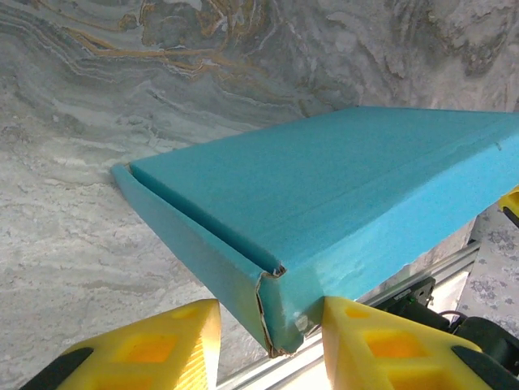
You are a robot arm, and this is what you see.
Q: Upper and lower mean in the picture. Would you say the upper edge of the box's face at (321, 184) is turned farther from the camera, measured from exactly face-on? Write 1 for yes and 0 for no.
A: 1
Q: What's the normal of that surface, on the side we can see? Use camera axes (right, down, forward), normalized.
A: [-0.11, -0.91, -0.40]
